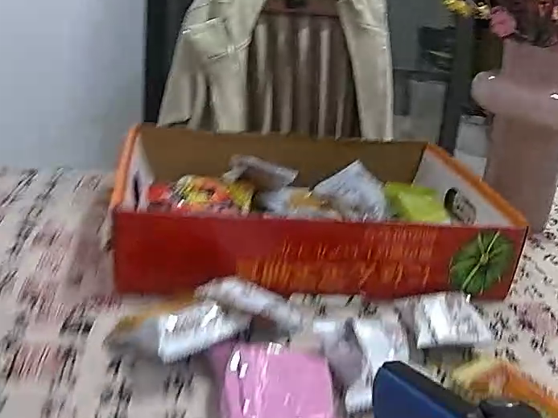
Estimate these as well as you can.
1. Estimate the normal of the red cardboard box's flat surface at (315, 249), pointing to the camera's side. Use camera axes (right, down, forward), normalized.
x=0.15, y=0.42, z=-0.89
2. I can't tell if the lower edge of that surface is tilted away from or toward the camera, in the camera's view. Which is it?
away from the camera
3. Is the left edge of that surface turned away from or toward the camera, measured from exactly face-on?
toward the camera
